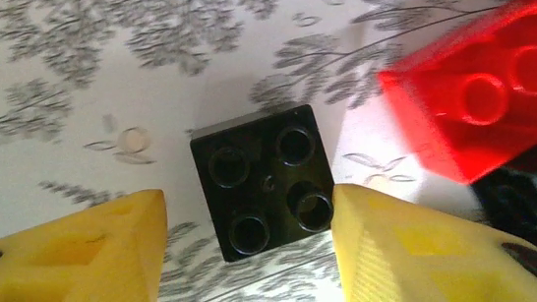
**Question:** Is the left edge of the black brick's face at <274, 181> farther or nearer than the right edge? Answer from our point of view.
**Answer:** Nearer.

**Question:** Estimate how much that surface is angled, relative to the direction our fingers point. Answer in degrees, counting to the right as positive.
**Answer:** 10

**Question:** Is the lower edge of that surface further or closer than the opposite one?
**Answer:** Further.

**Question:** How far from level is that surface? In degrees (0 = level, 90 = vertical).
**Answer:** 4°.

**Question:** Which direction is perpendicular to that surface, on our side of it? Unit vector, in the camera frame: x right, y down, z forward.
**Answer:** [0.20, 0.13, -0.97]

